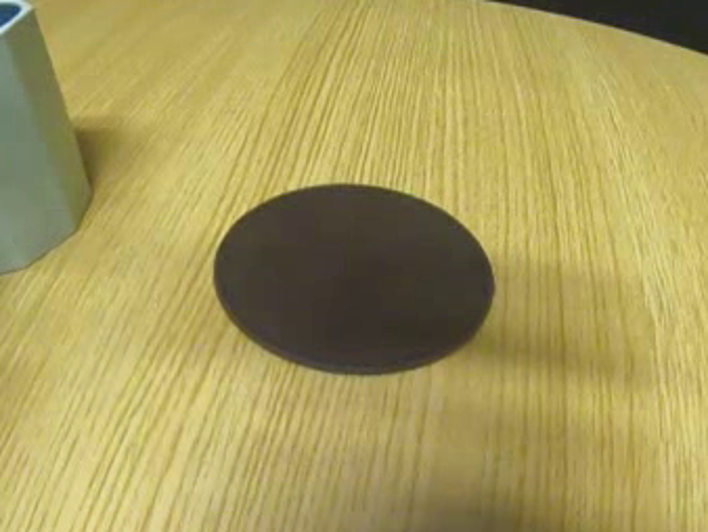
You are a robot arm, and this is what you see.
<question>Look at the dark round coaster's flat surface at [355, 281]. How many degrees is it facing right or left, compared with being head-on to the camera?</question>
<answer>Right by 6°</answer>
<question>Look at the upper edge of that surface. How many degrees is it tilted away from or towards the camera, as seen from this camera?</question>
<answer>Away by 43°</answer>
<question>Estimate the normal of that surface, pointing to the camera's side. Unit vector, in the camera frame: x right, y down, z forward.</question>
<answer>[0.07, -0.69, -0.72]</answer>
